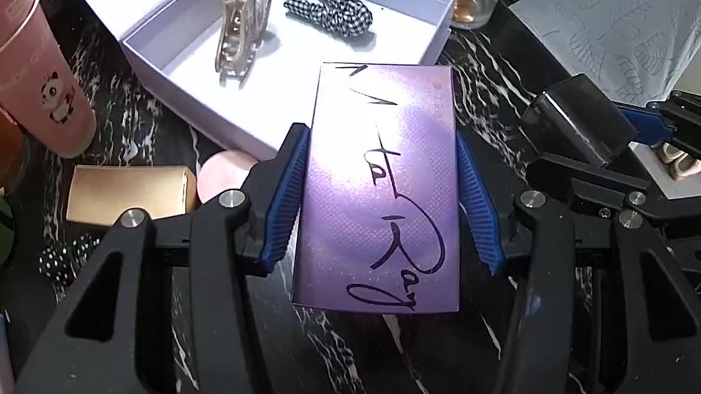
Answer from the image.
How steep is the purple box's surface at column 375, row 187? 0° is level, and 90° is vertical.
11°.

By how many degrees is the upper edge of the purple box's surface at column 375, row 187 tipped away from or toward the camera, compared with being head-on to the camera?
11° away.

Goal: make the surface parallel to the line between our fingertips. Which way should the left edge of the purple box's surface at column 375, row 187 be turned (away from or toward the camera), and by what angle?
Turn it 1° away from the camera.

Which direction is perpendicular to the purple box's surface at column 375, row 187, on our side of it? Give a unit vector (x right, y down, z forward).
x=-0.05, y=-0.17, z=-0.98

